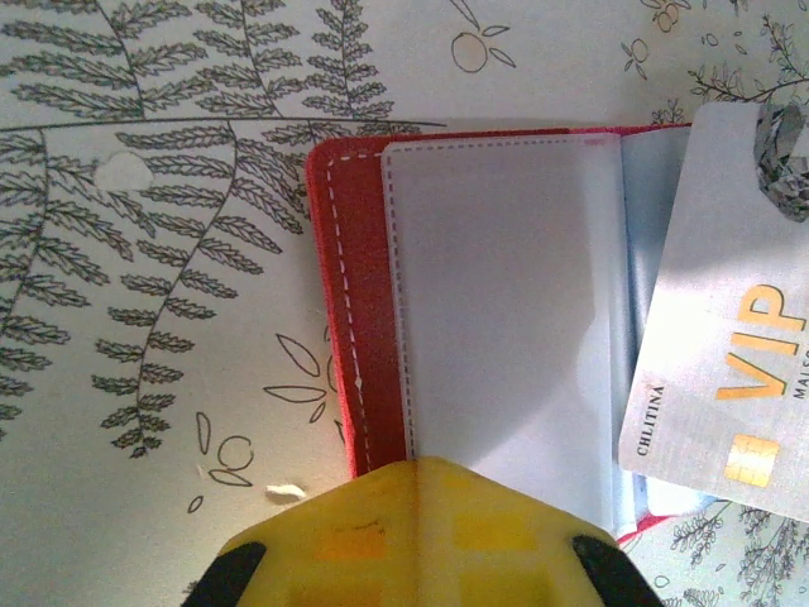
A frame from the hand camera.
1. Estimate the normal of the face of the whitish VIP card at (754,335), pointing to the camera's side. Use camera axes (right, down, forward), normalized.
(-0.49, 0.11, -0.87)
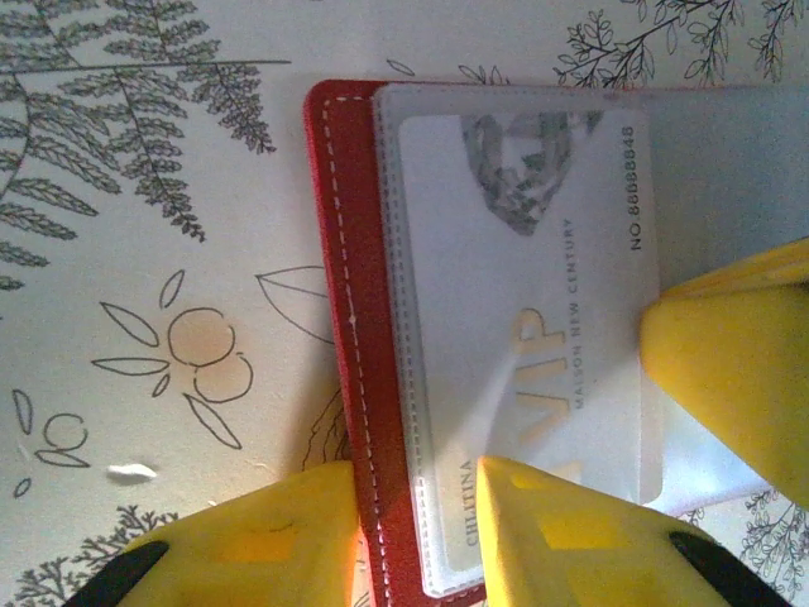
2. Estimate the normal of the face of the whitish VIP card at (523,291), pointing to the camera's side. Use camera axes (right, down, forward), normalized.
(0.34, 0.09, -0.94)
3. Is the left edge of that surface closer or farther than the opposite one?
Closer
